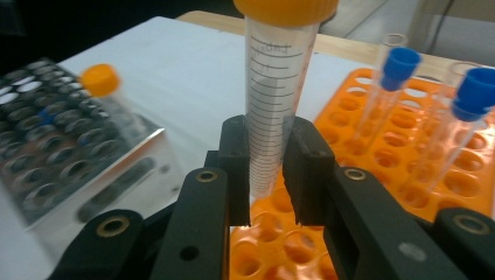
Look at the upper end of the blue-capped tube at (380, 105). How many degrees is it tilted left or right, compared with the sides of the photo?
28° right
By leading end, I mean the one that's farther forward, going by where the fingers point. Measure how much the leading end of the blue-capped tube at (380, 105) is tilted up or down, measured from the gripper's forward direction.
49° down
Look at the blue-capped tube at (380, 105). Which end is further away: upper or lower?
Lower
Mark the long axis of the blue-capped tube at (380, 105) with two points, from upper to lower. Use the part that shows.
(409, 49) and (354, 154)
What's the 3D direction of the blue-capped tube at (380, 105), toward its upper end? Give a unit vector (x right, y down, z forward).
[-0.11, -0.51, -0.85]
